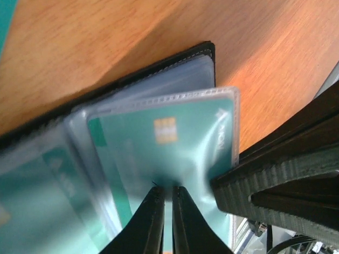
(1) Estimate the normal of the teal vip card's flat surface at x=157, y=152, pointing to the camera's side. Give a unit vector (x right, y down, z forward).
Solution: [0.16, 0.45, -0.88]
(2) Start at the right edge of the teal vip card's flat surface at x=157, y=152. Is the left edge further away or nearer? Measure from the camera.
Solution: nearer
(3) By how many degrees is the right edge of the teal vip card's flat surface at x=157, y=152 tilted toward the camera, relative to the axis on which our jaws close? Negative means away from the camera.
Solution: -10
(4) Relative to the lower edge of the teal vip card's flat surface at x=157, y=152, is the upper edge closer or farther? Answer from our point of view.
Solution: closer
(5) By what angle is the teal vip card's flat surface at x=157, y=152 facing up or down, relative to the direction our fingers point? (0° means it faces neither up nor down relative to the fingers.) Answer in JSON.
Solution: {"direction": "none", "degrees": 0}
